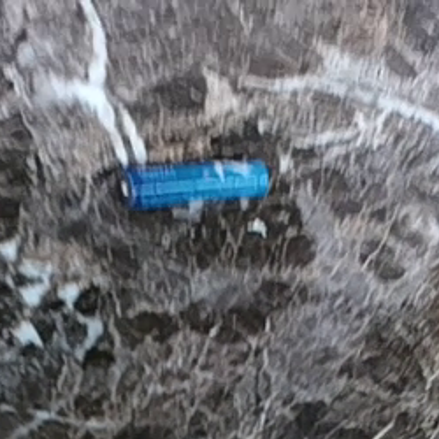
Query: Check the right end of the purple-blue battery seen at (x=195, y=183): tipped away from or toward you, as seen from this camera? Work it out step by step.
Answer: Ends: right (x=268, y=179); left (x=123, y=190)
Axis, left to right (right, down, forward): x=0.91, y=-0.09, z=0.41
Result: away
